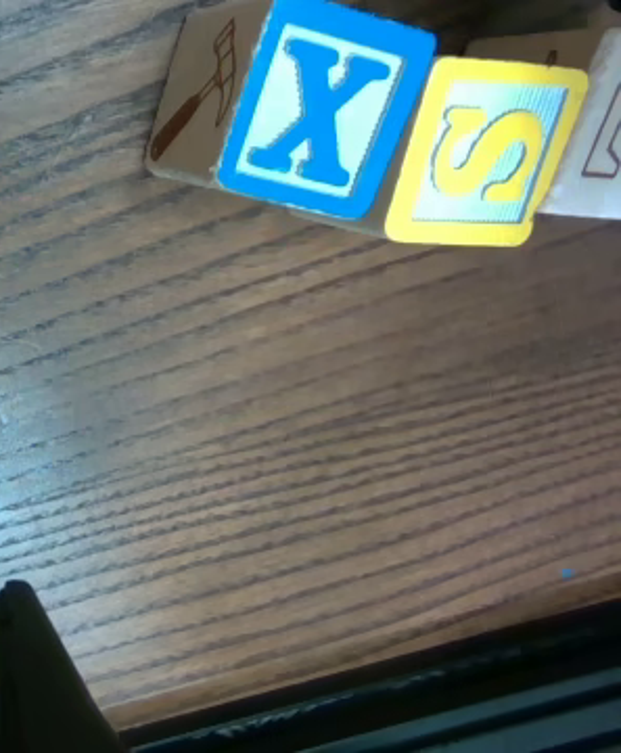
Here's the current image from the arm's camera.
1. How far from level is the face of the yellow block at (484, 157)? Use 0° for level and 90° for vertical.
1 degree
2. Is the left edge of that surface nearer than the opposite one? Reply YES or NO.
YES
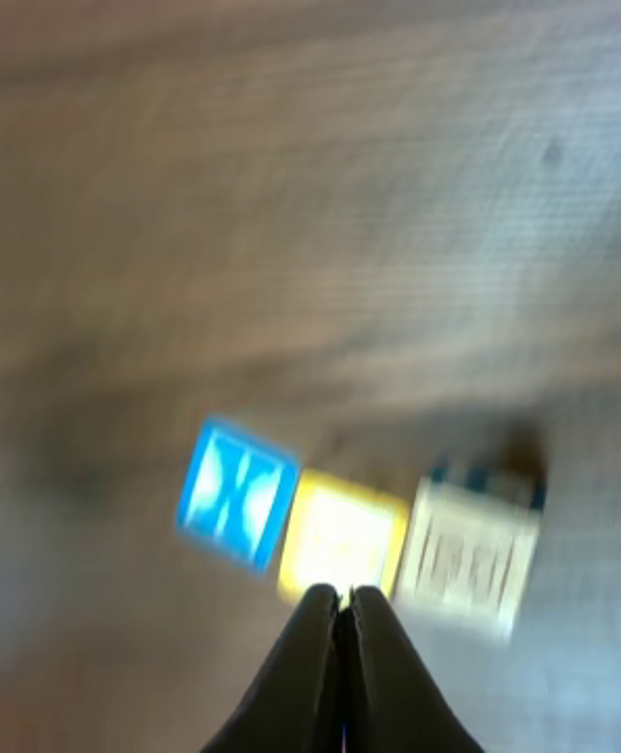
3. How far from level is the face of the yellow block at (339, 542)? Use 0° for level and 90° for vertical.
2 degrees
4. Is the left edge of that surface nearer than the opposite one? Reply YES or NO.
NO
